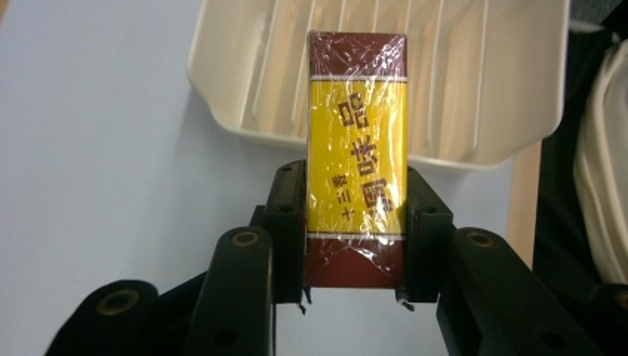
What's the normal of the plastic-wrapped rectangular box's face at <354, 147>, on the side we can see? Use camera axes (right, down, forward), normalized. [-0.04, 0.01, -1.00]
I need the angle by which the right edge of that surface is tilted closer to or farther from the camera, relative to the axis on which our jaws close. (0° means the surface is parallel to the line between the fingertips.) Closer to the camera by 2°.
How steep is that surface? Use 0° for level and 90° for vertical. 11°.
